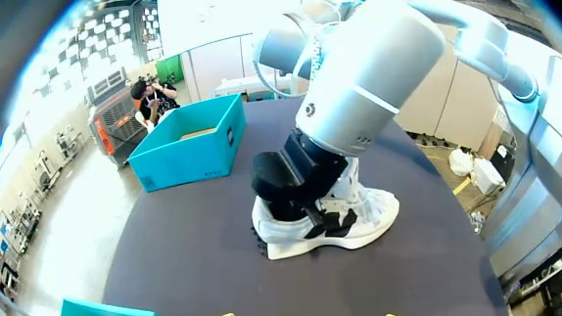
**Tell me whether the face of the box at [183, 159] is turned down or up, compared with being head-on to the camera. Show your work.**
Normal (right, down, forward): [0.01, 0.57, -0.82]
Result: Down

